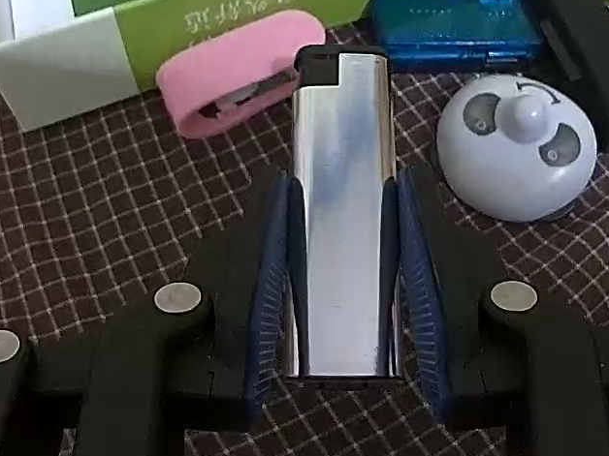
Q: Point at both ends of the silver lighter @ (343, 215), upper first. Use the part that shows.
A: (346, 45) and (340, 382)
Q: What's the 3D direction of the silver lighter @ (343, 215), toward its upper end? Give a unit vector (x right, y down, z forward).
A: x=0.05, y=-0.93, z=0.36
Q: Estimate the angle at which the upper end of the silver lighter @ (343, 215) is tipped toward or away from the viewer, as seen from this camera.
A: away by 24 degrees
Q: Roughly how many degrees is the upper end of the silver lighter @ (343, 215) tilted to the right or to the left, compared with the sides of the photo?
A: right by 1 degree
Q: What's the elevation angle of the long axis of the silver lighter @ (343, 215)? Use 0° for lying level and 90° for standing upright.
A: 1 degree
